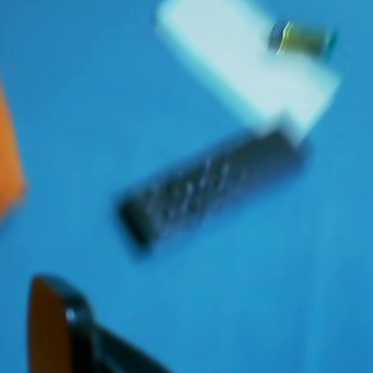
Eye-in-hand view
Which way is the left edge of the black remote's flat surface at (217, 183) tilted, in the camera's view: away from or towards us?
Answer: Towards us.
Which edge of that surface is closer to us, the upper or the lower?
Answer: The lower edge.
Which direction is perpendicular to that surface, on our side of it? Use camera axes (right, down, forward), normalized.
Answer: [0.56, -0.48, -0.68]
